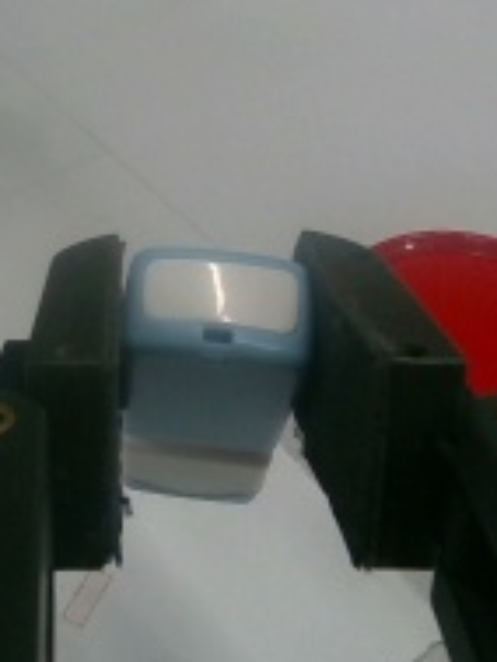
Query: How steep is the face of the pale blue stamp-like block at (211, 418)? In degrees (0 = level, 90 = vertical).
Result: 88 degrees
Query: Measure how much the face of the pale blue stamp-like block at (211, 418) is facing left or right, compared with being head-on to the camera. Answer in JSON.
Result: {"direction": "right", "degrees": 3}
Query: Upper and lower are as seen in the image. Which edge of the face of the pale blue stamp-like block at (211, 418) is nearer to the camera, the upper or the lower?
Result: Upper
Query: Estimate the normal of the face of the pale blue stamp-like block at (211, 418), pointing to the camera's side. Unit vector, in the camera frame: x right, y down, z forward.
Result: x=0.07, y=0.74, z=-0.67
